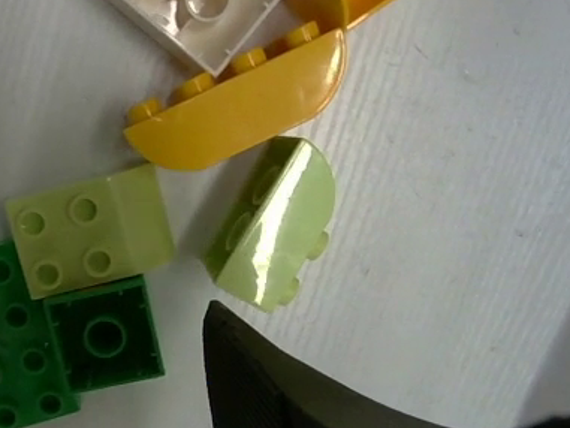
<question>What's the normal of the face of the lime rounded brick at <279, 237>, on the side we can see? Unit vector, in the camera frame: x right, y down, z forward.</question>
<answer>x=0.31, y=0.18, z=-0.93</answer>
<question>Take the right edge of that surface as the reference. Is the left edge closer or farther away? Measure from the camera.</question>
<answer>Closer.</answer>
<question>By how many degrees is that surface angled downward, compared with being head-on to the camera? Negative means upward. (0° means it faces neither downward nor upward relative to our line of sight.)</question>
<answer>13</answer>
